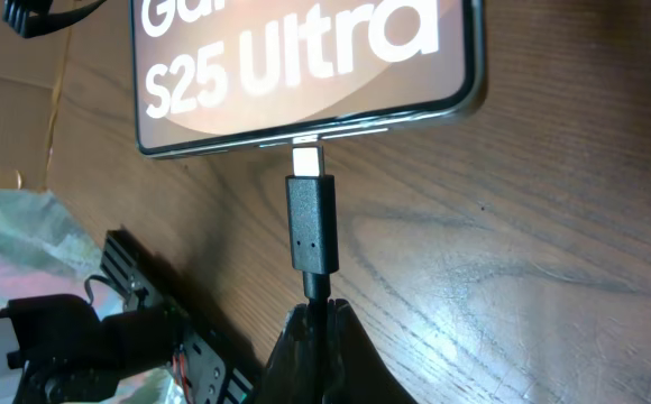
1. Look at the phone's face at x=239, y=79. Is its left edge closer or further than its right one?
Further.
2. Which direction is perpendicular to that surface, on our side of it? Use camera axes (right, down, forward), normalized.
x=-0.46, y=0.07, z=-0.88
